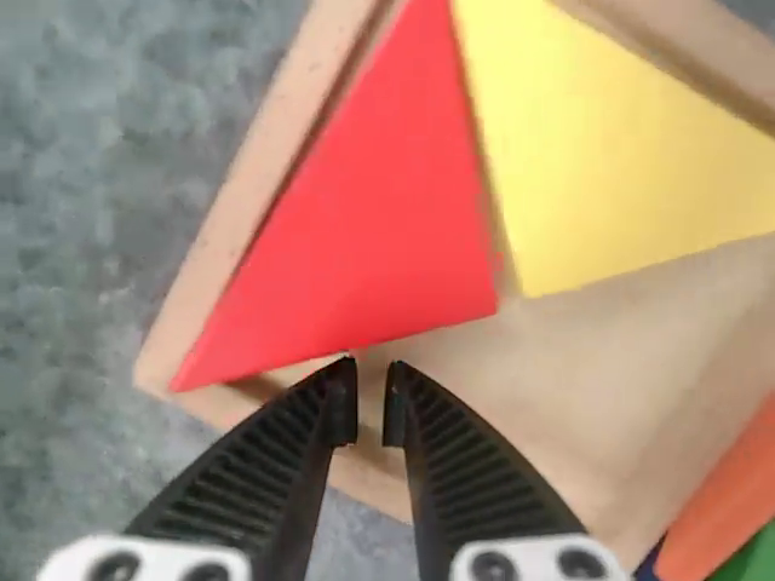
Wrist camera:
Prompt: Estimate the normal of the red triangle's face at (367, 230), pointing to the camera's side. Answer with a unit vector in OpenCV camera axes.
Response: (-0.03, 0.21, -0.98)

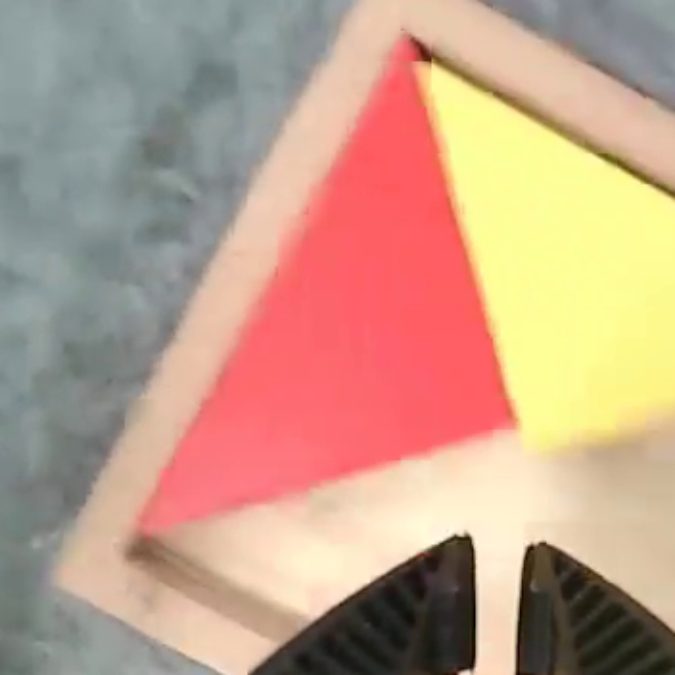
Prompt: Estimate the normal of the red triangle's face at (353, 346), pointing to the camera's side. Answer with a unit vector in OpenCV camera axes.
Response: (-0.21, 0.00, -0.98)

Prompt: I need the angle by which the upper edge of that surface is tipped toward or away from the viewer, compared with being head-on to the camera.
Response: Toward the viewer by 1 degree

